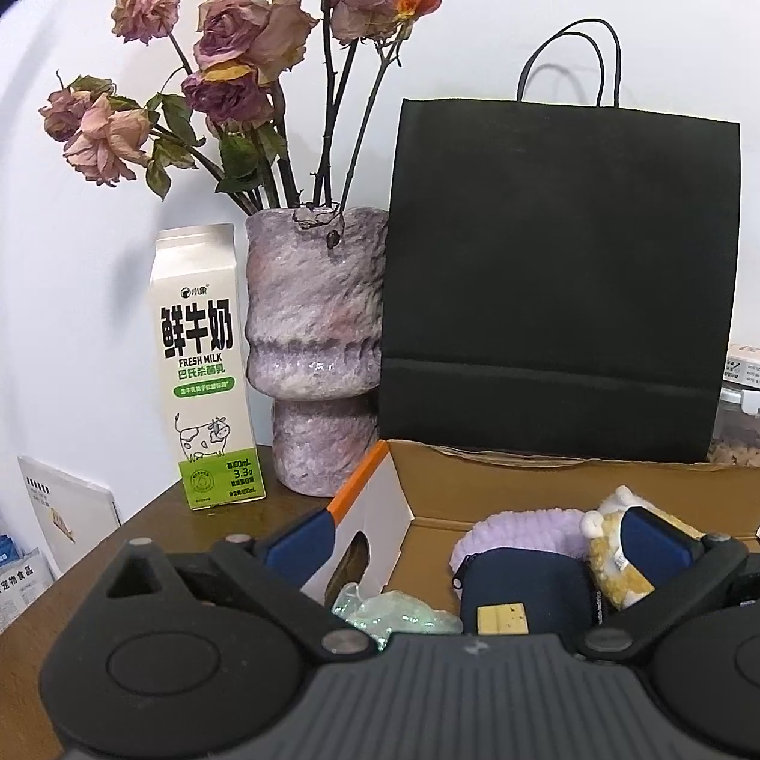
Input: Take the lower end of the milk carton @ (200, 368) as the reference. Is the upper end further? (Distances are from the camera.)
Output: no
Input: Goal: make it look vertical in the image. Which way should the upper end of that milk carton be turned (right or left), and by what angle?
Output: turn it 6 degrees right
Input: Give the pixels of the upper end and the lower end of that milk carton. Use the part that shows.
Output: (193, 226) and (225, 507)
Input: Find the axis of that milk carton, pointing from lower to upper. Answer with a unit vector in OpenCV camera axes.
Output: [-0.04, -0.97, -0.24]
